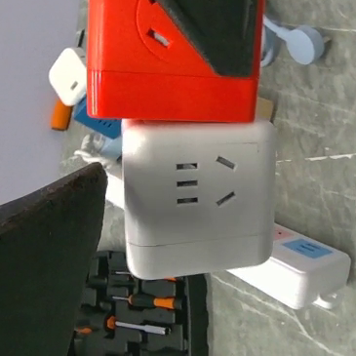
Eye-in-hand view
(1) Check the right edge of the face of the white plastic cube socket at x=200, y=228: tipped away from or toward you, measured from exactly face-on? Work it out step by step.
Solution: Normal (right, down, forward): (0.11, 0.27, -0.96)
Result: away
